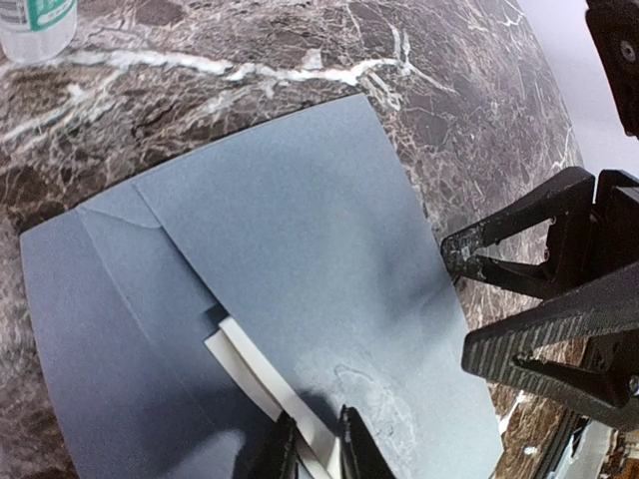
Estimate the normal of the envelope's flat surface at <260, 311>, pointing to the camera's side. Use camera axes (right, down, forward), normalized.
[0.56, -0.13, -0.82]
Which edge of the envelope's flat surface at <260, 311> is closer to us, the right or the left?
The left edge.
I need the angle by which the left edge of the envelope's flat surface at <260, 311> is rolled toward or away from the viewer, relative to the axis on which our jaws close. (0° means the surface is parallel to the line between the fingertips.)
34 degrees toward the viewer.
